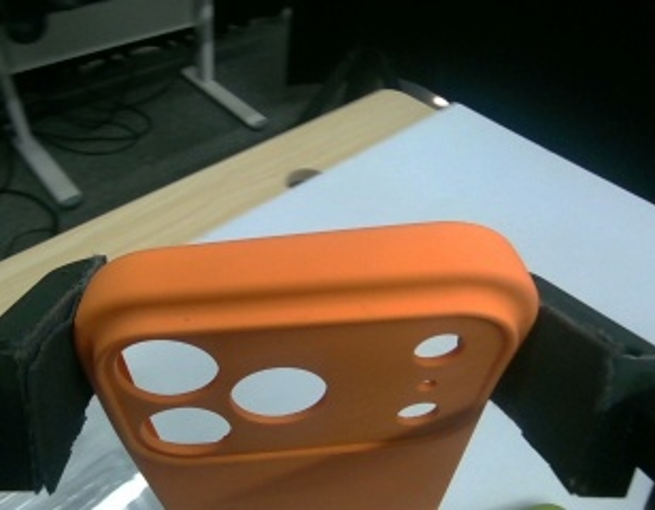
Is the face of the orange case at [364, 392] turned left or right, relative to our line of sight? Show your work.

Normal (right, down, forward): (0.14, 0.62, -0.77)
Result: right

